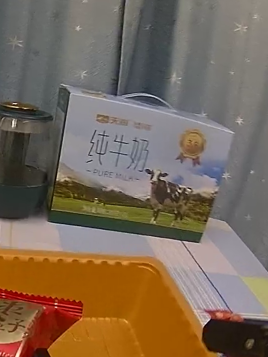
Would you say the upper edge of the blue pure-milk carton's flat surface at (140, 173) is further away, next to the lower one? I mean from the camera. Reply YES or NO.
NO
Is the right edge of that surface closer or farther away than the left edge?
farther away
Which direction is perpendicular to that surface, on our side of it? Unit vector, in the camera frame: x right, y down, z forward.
(0.28, 0.31, -0.91)
